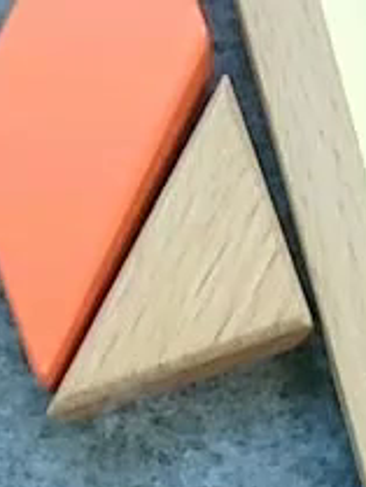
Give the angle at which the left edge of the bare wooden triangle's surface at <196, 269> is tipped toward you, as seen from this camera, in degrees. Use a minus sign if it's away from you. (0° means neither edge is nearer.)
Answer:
-8
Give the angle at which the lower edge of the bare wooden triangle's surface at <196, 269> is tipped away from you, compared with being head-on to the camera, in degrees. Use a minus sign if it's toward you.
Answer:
-23
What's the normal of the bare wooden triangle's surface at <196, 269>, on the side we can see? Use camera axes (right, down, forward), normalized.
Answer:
(-0.13, -0.41, -0.90)
